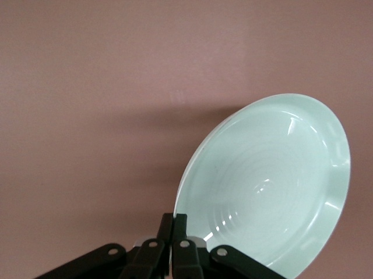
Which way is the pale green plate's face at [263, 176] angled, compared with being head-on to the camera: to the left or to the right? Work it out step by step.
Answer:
Normal (right, down, forward): x=0.26, y=0.27, z=-0.93
Result: Right.
